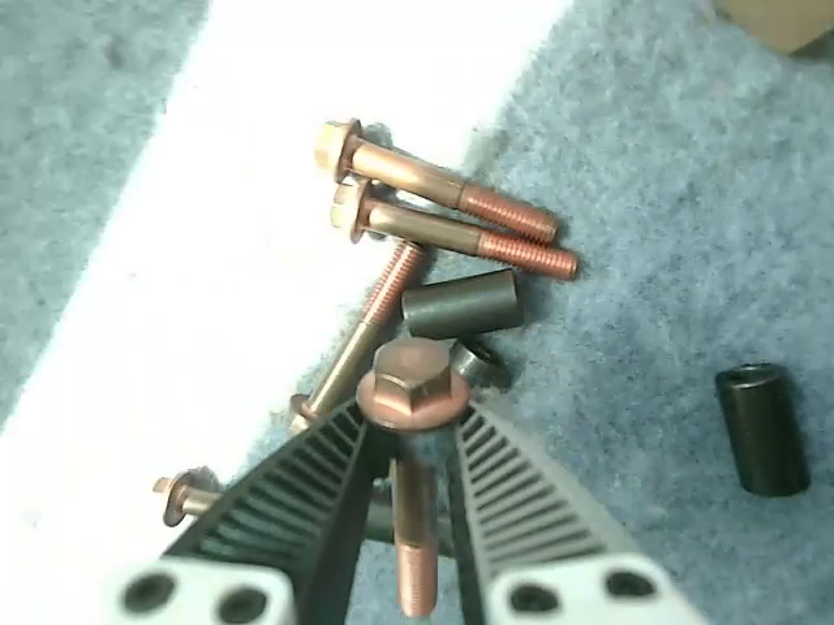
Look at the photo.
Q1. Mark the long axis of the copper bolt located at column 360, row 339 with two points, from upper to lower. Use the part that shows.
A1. column 418, row 245 and column 300, row 437

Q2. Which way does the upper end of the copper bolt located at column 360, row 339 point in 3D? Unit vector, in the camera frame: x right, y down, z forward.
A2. (0.52, -0.83, -0.19)

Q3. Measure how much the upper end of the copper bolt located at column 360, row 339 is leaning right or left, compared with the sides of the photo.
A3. Right by 31°.

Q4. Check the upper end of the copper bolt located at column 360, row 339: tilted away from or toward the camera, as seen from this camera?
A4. Toward.

